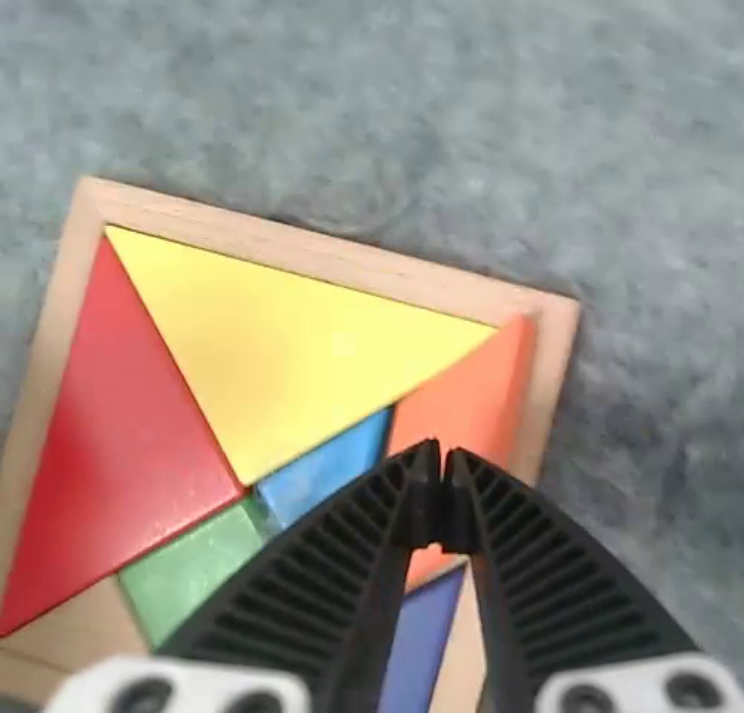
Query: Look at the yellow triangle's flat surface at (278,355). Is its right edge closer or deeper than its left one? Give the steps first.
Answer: Normal (right, down, forward): x=-0.25, y=-0.06, z=-0.97
Result: closer
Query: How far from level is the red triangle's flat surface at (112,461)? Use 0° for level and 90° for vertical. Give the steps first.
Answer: Normal (right, down, forward): x=-0.29, y=-0.06, z=-0.95
Up: x=-0.28, y=-0.06, z=-0.96
Result: 1 degree
